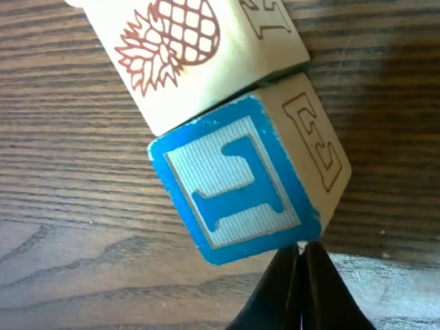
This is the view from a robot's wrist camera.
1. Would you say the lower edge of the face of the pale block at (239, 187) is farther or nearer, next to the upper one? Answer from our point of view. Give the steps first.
Normal (right, down, forward): (-0.44, 0.34, -0.83)
Result: farther
